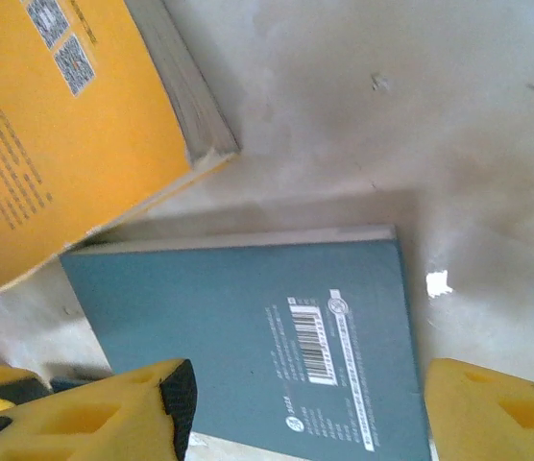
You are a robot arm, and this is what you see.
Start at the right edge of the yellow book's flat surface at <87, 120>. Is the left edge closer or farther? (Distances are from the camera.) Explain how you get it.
Normal (right, down, forward): x=-0.52, y=0.34, z=-0.79
Result: Farther.
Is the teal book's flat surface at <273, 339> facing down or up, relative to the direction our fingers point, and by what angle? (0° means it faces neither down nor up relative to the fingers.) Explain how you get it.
Normal (right, down, forward): x=-0.48, y=0.40, z=-0.78
Fingers: x=0.09, y=-0.43, z=0.90
Result: 0 deg.
